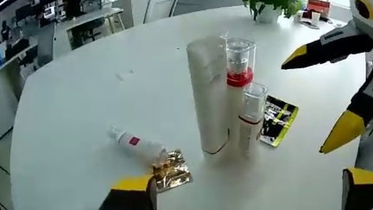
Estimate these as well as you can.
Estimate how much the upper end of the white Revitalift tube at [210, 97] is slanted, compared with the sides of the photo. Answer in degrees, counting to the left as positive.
6
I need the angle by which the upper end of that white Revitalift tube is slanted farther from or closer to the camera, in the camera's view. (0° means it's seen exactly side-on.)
40 deg closer to the camera.
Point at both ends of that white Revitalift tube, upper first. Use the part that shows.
[204, 37] and [218, 156]
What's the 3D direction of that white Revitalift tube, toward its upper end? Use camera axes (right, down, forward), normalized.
x=-0.17, y=-0.79, z=-0.59
